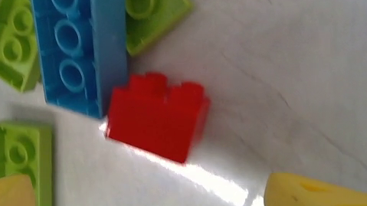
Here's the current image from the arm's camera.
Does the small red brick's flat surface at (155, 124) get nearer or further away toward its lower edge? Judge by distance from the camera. further away
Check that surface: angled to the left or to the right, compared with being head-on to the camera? to the left
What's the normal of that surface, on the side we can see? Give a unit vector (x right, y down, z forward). (-0.21, 0.11, -0.97)
